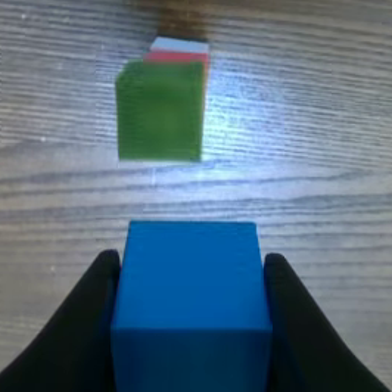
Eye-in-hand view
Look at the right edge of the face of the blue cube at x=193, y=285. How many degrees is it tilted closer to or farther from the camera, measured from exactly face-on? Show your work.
Normal (right, down, forward): [0.03, -0.77, -0.63]
Result: Farther from the camera by 2°
